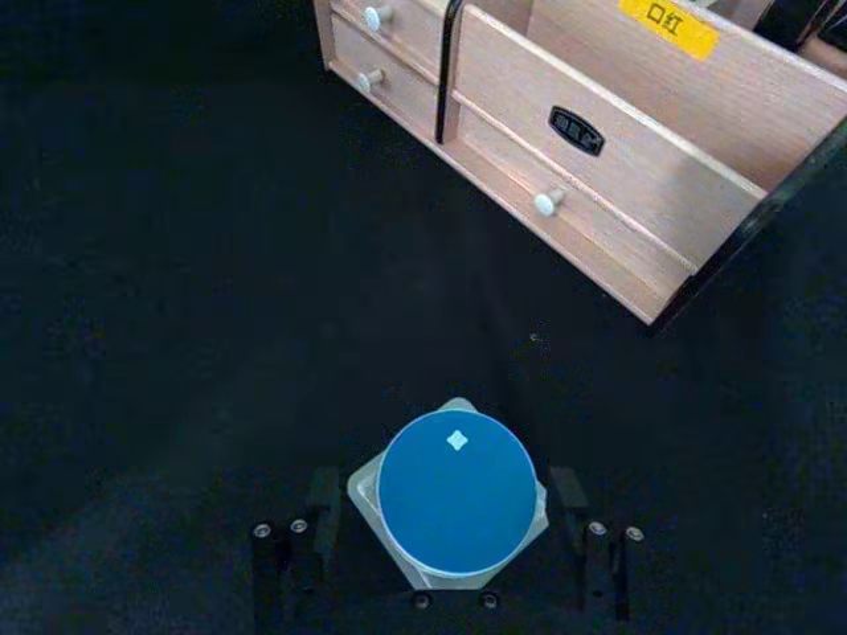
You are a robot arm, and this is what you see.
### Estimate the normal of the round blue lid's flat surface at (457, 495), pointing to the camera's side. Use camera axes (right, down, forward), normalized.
(0.01, -0.53, -0.85)

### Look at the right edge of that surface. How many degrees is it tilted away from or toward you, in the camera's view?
4° away.

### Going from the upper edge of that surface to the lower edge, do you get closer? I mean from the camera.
Yes.

